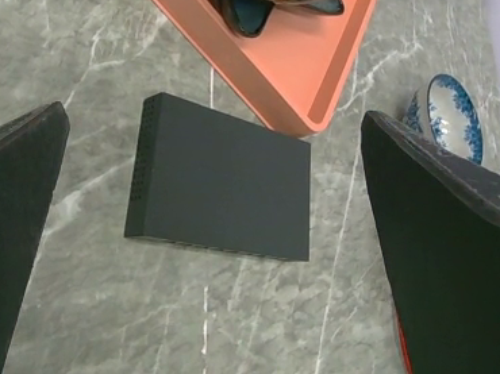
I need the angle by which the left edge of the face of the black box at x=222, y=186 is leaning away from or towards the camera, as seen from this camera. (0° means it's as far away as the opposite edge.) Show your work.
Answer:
Normal (right, down, forward): [0.67, -0.08, -0.74]
Result: 40° towards.
